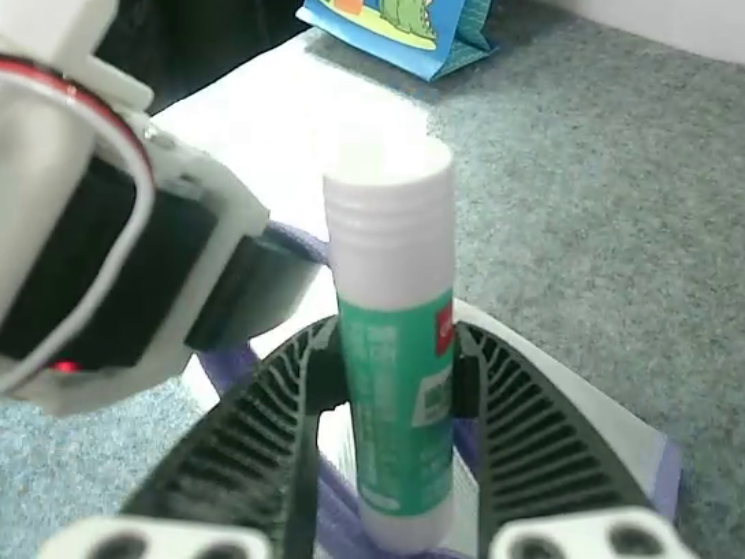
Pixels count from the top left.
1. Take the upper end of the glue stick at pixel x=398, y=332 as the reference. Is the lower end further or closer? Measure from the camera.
further
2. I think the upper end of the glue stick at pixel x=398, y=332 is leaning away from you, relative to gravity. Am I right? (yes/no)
yes
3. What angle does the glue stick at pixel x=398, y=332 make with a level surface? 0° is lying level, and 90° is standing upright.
68°
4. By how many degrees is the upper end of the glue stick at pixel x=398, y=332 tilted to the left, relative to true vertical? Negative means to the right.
-17
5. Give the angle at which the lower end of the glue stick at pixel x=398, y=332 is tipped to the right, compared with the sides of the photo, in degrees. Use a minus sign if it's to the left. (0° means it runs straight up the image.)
2
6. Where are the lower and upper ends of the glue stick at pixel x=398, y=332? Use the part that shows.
x=406, y=552 and x=390, y=134
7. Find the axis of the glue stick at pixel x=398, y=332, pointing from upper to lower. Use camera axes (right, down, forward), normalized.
[0.05, 0.85, 0.53]
